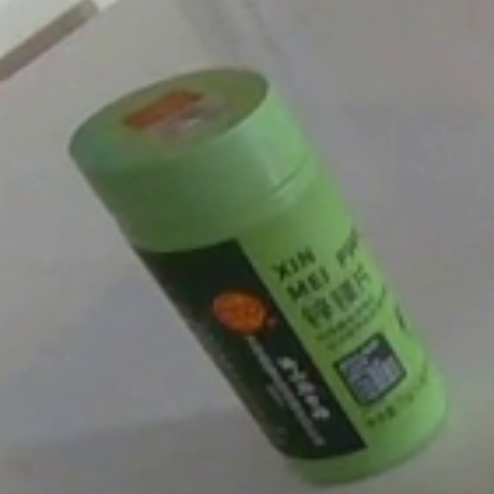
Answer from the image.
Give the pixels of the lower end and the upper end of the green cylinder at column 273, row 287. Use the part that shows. column 385, row 469 and column 148, row 86
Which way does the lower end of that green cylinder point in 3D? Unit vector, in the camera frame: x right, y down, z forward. x=0.42, y=0.81, z=0.41
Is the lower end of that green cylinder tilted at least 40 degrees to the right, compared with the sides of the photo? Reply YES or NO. NO
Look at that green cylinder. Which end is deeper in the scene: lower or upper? the lower end
